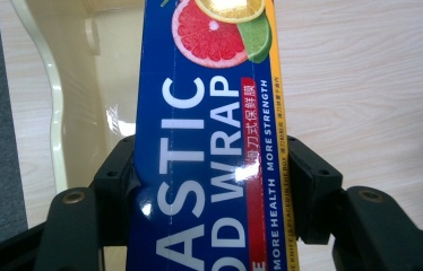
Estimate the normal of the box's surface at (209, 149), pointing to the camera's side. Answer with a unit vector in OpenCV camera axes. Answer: x=0.12, y=-0.26, z=-0.96
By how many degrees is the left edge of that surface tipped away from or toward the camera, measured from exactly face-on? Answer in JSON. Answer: {"direction": "toward", "degrees": 7}
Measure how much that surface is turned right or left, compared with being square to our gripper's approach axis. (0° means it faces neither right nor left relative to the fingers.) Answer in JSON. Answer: {"direction": "right", "degrees": 1}
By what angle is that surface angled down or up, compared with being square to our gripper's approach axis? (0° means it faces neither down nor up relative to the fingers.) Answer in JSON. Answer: {"direction": "up", "degrees": 33}
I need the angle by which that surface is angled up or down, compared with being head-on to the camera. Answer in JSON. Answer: {"direction": "up", "degrees": 12}
